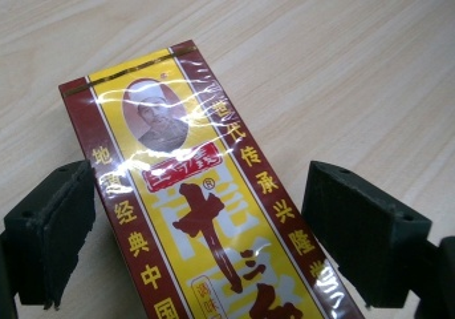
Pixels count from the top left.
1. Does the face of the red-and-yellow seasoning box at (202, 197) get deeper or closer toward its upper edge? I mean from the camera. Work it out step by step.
Normal (right, down, forward): x=0.20, y=-0.37, z=-0.91
Result: deeper
